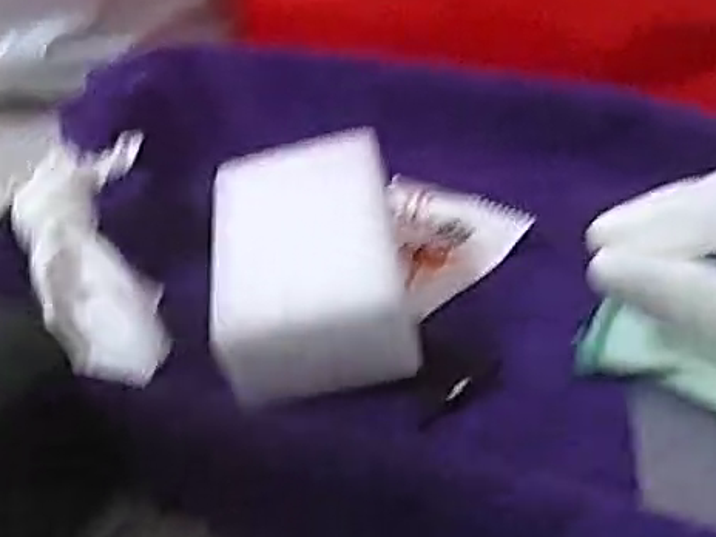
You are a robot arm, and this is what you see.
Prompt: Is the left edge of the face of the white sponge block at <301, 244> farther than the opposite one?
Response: yes

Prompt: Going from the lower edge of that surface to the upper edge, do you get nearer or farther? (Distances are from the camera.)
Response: farther

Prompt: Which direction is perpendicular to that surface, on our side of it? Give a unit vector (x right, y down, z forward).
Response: (-0.23, -0.72, -0.66)

